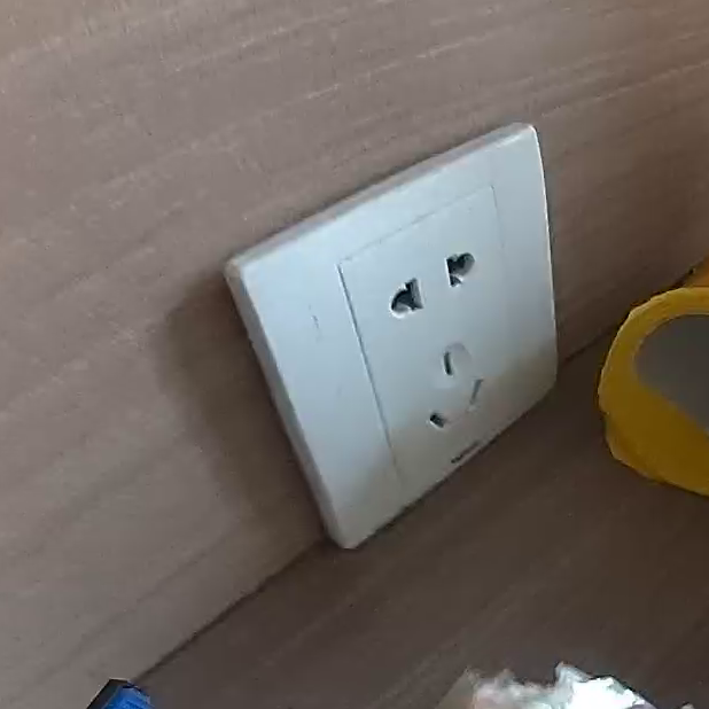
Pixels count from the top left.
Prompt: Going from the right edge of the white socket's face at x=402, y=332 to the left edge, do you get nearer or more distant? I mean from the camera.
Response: Nearer

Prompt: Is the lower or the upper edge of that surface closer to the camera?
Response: Upper

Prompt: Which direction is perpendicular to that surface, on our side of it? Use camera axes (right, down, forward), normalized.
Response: [0.57, 0.32, -0.75]

